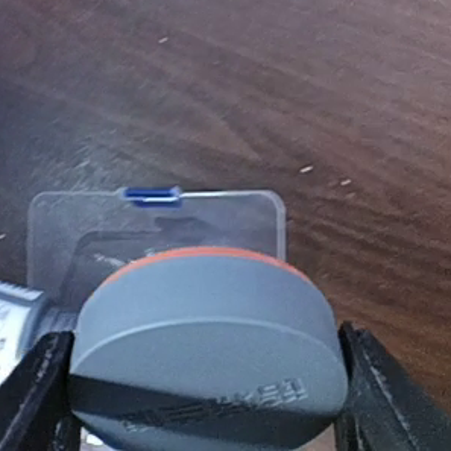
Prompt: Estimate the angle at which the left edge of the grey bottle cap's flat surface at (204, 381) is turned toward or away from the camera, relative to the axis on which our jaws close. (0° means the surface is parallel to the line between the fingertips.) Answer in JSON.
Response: {"direction": "toward", "degrees": 1}

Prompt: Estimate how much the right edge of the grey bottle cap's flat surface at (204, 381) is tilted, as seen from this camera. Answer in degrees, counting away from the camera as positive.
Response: 2

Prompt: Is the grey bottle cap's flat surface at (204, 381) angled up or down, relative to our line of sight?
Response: down

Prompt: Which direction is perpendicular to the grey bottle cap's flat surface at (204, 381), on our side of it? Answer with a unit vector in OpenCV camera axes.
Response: [0.06, 0.51, -0.86]

